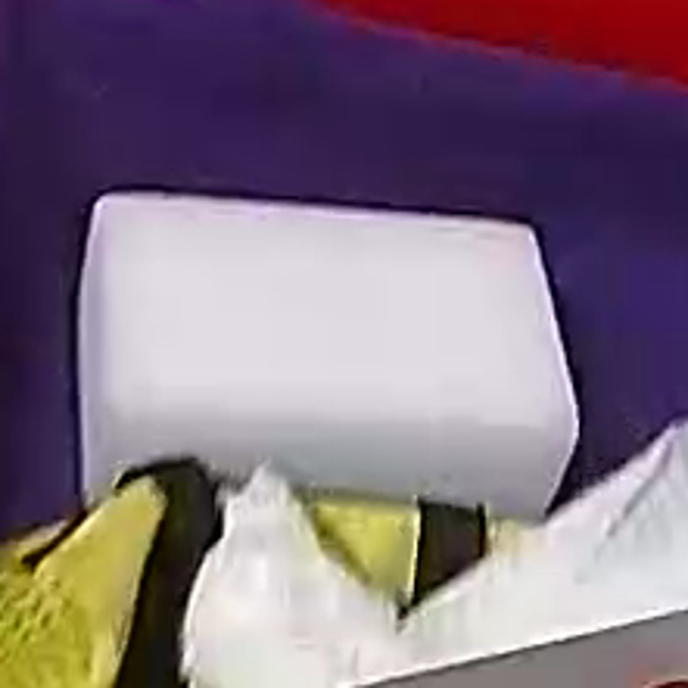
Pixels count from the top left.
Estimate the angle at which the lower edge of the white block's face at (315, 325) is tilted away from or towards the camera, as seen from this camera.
Towards the camera by 40 degrees
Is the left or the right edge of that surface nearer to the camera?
The left edge
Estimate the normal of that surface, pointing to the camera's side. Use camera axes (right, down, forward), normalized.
x=0.21, y=-0.63, z=-0.75
